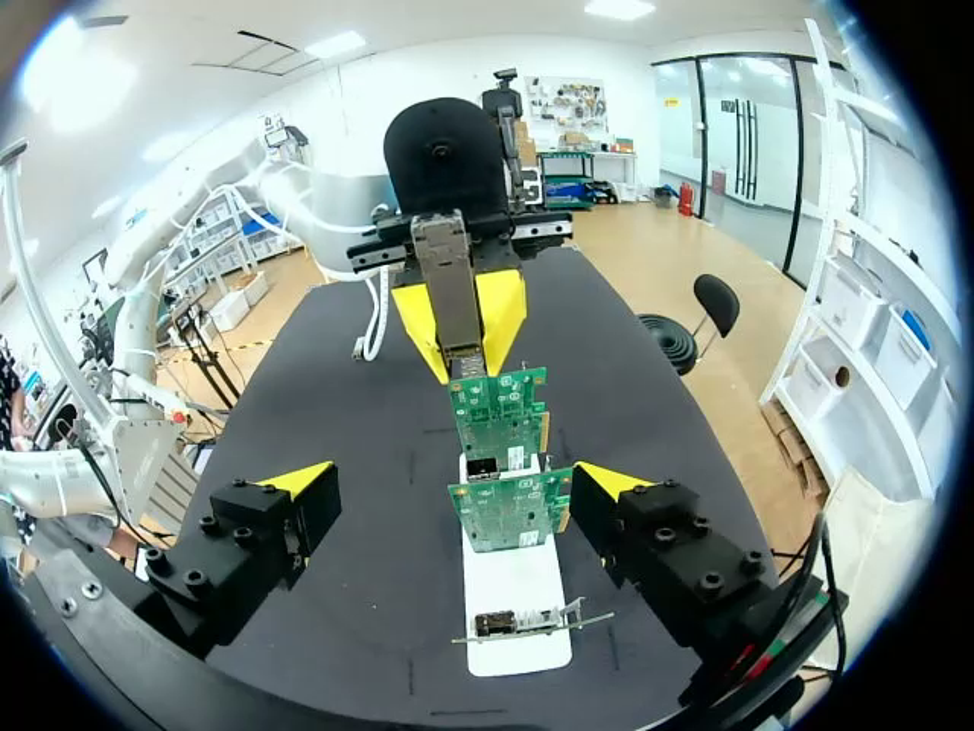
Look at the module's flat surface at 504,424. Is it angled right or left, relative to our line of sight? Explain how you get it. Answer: Normal (right, down, forward): x=0.11, y=0.64, z=-0.76
Result: Right.
